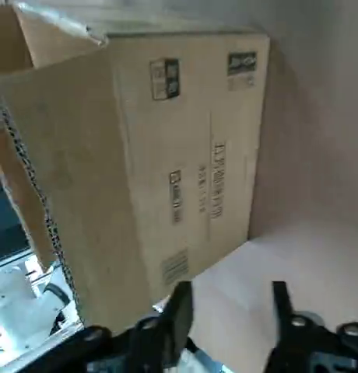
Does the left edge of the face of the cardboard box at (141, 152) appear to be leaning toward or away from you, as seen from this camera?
toward

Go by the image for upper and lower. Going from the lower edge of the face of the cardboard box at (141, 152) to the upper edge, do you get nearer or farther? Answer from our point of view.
nearer

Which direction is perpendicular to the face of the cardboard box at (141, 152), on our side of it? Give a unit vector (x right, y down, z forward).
(0.62, 0.40, -0.68)

